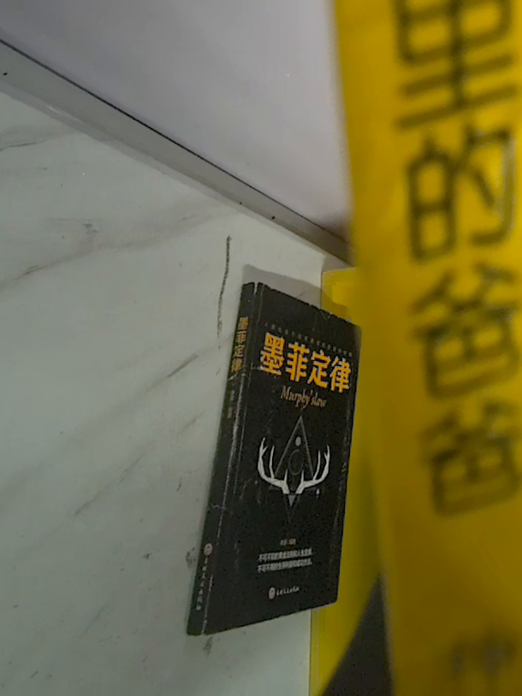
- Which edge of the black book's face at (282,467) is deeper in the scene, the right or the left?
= the right edge
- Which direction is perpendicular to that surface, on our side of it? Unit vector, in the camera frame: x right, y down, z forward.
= (0.75, -0.05, -0.66)
